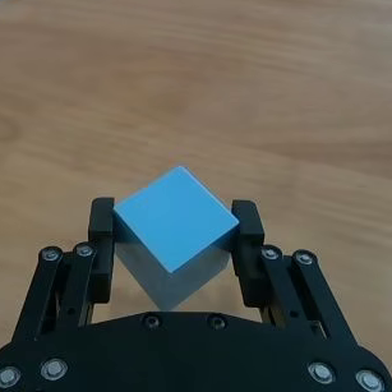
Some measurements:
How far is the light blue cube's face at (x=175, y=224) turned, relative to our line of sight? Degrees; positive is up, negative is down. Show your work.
Normal (right, down, forward): x=0.09, y=-0.60, z=-0.80
Result: 34
